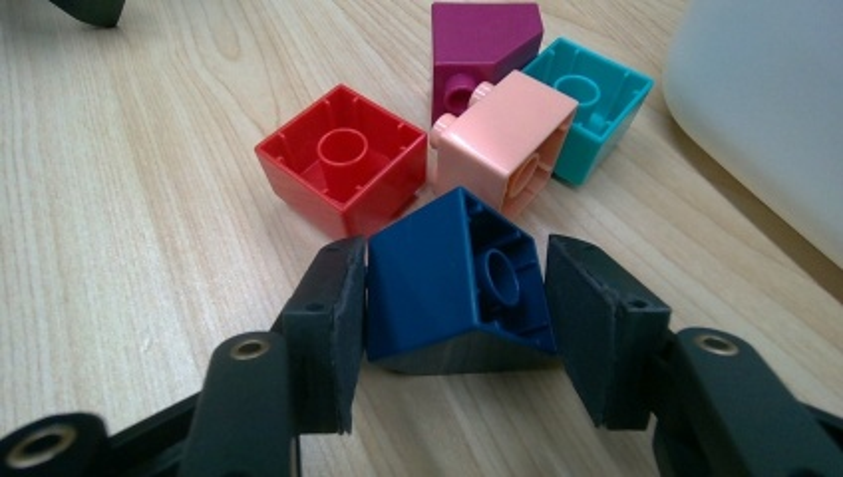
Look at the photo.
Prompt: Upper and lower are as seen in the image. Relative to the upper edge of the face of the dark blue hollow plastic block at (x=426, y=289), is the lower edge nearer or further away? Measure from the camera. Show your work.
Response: Normal (right, down, forward): (-0.70, -0.27, -0.66)
Result: nearer

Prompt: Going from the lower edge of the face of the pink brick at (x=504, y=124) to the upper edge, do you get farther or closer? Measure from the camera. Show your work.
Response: Normal (right, down, forward): (0.00, -0.48, -0.88)
Result: farther

